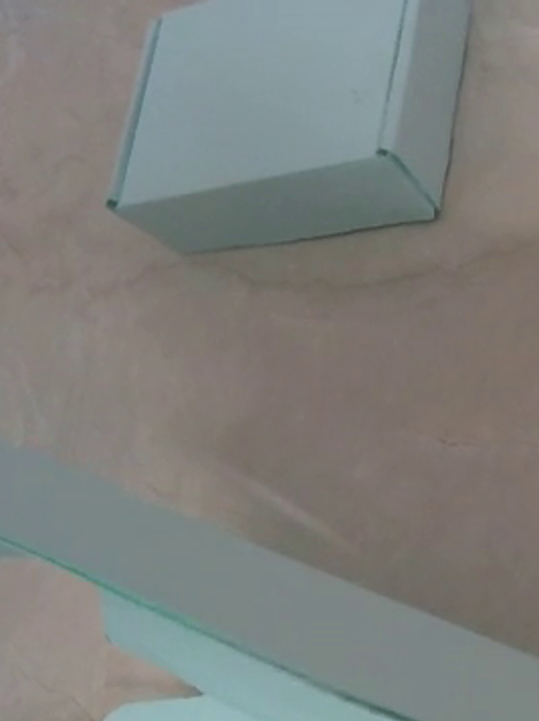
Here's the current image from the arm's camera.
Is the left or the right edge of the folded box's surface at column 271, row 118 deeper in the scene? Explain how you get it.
Normal (right, down, forward): (-0.64, -0.34, -0.69)
Result: Left
